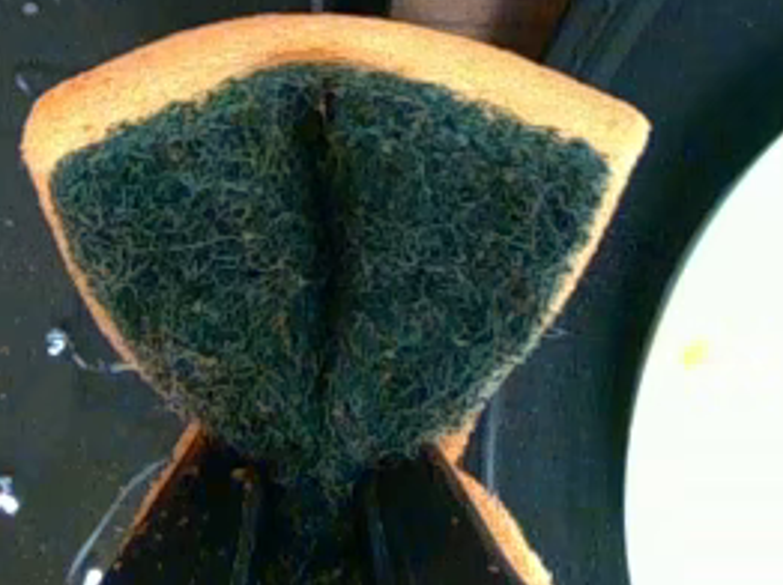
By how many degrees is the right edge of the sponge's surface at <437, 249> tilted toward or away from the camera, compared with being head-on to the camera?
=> Away from the camera by 5 degrees
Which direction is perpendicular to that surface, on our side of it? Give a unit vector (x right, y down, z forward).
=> [0.05, 0.01, -1.00]
